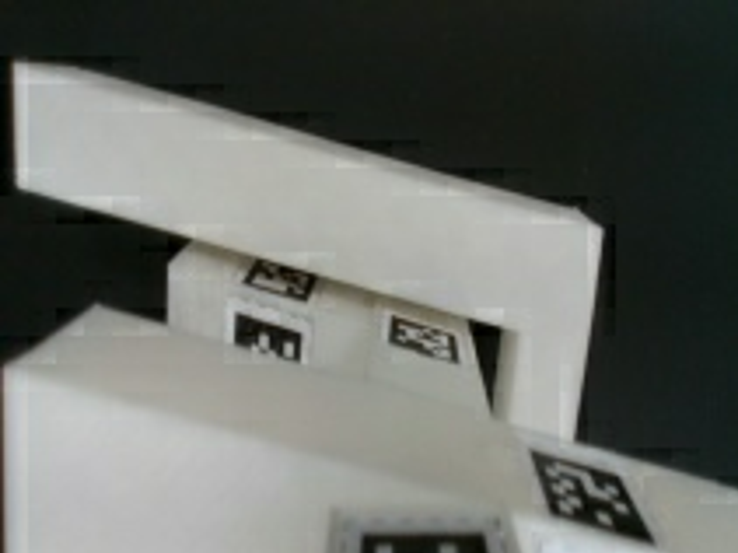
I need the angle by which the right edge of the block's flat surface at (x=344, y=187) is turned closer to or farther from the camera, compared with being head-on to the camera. closer by 8°
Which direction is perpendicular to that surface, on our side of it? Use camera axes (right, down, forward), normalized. [-0.09, 0.15, -0.98]
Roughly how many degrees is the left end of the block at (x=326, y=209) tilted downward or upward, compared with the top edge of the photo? up by 17°
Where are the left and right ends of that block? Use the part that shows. (x=12, y=115) and (x=595, y=289)
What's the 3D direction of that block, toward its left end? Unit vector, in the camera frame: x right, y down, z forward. [-0.98, -0.16, 0.07]
